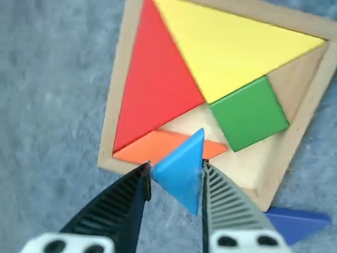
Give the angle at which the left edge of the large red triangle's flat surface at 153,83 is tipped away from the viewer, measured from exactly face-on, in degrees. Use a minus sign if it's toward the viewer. 11
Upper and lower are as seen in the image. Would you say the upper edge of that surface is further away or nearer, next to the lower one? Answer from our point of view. nearer
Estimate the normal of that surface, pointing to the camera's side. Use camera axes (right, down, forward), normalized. (-0.13, 0.36, -0.93)
